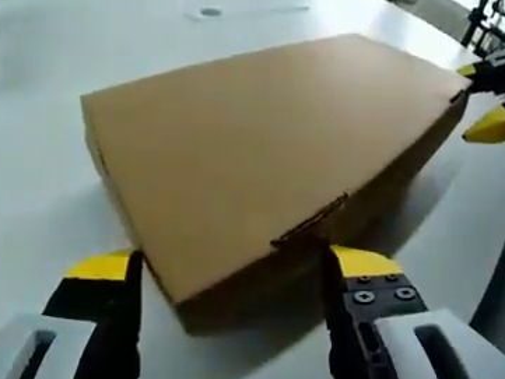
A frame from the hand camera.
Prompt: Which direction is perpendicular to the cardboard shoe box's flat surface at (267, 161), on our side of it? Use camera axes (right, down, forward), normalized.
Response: x=0.08, y=-0.65, z=-0.76

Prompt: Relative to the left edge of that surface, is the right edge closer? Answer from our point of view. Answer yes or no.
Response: No.

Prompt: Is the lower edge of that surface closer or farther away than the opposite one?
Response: Closer.

